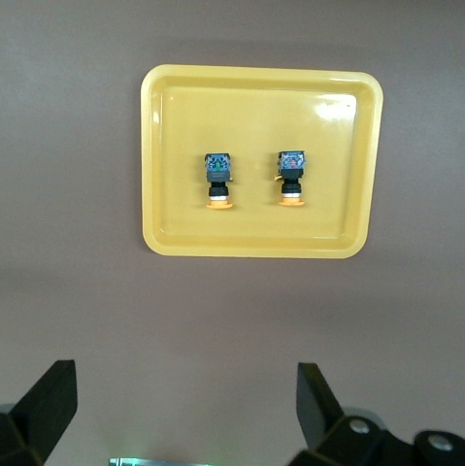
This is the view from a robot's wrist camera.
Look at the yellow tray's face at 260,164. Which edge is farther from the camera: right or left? The right edge.
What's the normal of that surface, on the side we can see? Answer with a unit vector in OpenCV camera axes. x=0.08, y=0.22, z=-0.97
